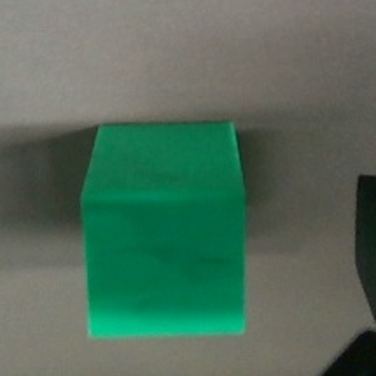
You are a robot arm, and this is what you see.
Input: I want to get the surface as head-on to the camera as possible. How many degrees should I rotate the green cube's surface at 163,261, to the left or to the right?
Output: Turn it right by 2 degrees.
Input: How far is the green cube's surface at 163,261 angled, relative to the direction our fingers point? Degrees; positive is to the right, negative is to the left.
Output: 1
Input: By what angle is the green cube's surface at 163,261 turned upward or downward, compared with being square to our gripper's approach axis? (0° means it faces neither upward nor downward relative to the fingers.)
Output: 0 degrees.
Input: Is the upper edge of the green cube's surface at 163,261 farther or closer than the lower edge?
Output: Closer.
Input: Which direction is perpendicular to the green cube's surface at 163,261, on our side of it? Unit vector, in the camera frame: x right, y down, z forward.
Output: [0.00, 0.40, -0.92]
